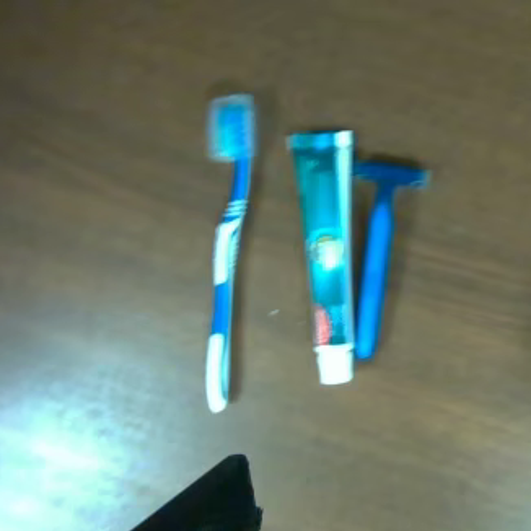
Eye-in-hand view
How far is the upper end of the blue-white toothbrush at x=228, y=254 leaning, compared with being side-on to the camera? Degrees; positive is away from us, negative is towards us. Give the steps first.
Ends: upper x=242, y=94; lower x=214, y=411
Axis, lower to upper (right, down, forward): [0.10, -0.99, -0.09]
Result: -5
